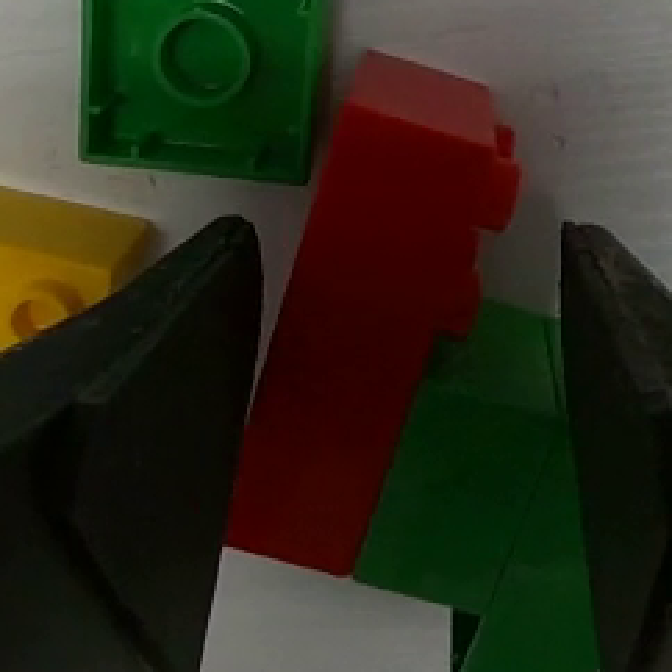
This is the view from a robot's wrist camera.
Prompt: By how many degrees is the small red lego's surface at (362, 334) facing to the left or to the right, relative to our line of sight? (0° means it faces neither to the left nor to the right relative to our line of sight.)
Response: left by 6 degrees

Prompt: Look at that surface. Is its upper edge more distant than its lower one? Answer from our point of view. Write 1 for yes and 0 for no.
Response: 0

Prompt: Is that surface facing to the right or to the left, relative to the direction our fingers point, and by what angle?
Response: left by 1 degree

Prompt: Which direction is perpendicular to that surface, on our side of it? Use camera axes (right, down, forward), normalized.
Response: x=-0.12, y=0.40, z=-0.91

